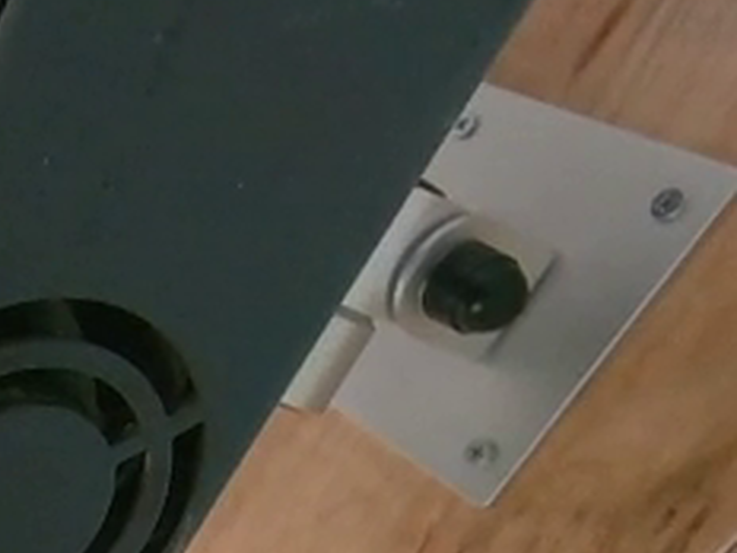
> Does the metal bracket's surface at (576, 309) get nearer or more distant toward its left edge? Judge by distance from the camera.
More distant
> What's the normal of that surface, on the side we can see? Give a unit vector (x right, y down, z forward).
(-0.58, -0.31, -0.75)
